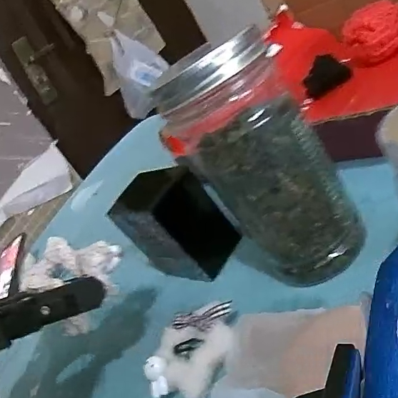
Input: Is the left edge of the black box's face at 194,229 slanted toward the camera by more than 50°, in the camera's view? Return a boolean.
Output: False
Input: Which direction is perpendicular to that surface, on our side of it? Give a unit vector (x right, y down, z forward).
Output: (0.55, -0.01, -0.84)
